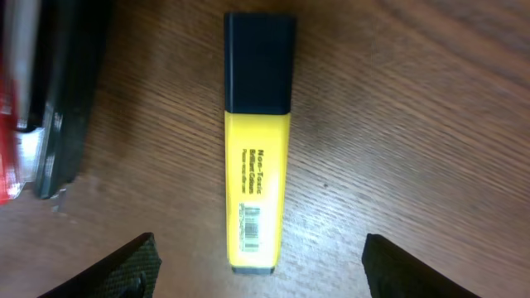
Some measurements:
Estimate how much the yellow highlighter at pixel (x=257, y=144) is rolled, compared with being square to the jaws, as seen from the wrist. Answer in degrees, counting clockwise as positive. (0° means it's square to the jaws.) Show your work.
Ends: upper (x=260, y=13); lower (x=254, y=274)
Axis, lower to upper (right, down, forward): x=0.03, y=-0.92, z=-0.40
Fingers: x=0.00, y=-0.42, z=0.91
Result: 1

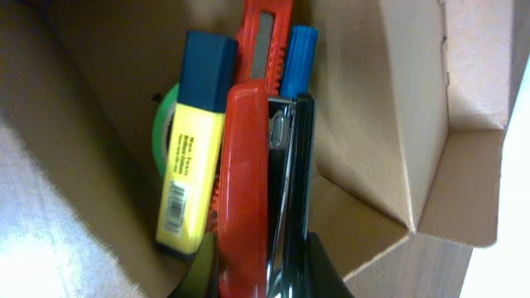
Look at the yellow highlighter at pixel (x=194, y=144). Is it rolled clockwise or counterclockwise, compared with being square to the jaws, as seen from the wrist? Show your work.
Ends: upper (x=214, y=34); lower (x=176, y=258)
Axis, lower to upper (right, down, forward): x=0.22, y=-0.95, z=-0.22
Fingers: x=0.00, y=-0.42, z=0.91
Result: CW

